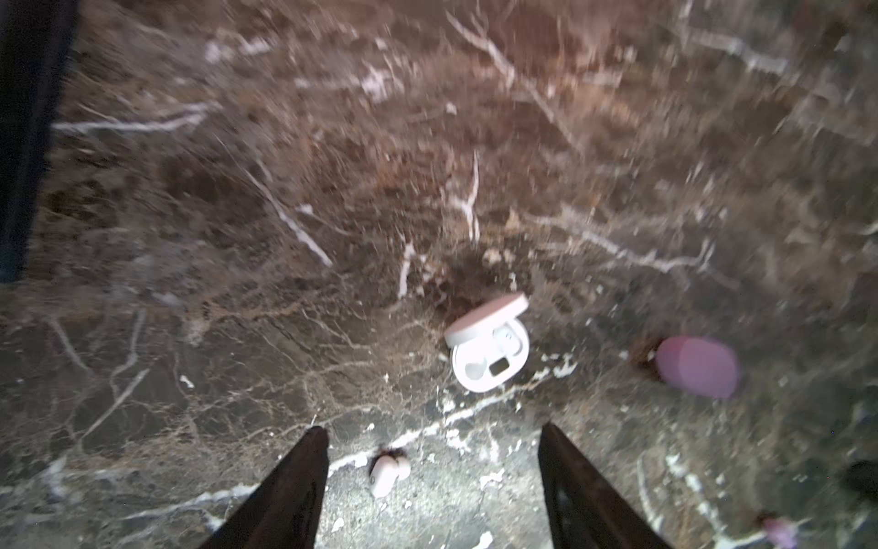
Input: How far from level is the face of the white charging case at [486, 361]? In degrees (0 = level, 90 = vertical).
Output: 4 degrees
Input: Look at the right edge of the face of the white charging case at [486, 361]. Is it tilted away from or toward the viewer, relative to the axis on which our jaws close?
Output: away from the viewer
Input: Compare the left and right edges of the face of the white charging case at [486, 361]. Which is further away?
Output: the right edge
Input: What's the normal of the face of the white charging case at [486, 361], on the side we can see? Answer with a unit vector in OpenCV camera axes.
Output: x=0.20, y=-0.07, z=-0.98
